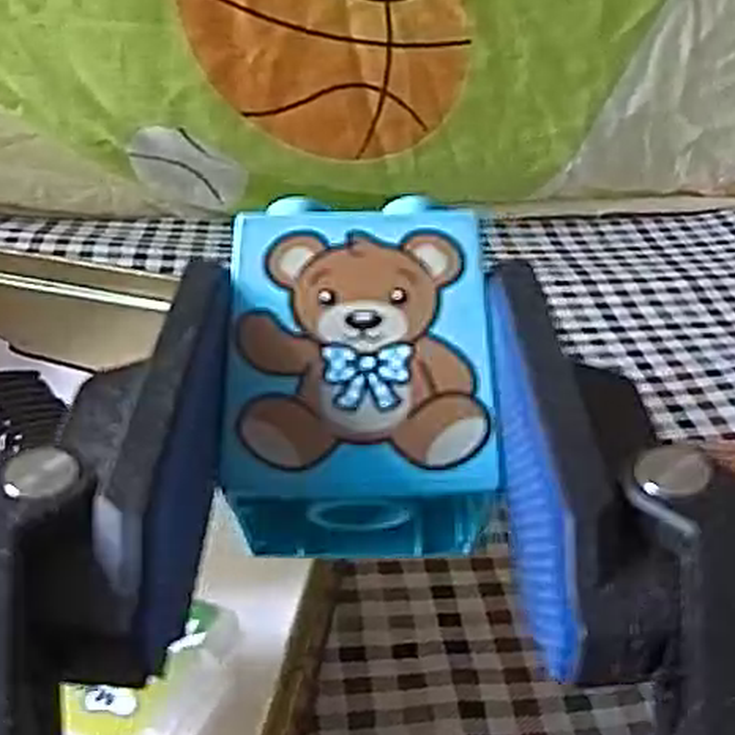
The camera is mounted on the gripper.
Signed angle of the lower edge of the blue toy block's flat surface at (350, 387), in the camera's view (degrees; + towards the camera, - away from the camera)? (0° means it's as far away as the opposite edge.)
13
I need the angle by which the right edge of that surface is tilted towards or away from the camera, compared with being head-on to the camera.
towards the camera by 2 degrees
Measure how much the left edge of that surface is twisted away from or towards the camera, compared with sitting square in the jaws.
away from the camera by 3 degrees
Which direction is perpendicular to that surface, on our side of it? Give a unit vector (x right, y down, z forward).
x=-0.02, y=-0.25, z=-0.97
